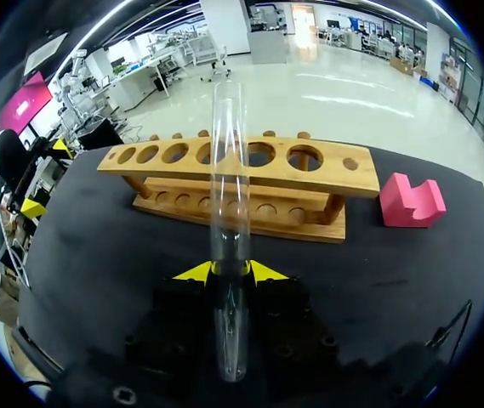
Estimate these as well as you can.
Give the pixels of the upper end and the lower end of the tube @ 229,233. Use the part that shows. 229,81 and 233,382
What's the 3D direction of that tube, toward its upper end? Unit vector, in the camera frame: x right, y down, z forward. x=-0.02, y=-1.00, z=0.09
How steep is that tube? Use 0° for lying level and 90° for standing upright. 27°
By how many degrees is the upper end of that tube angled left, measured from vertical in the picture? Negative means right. 1
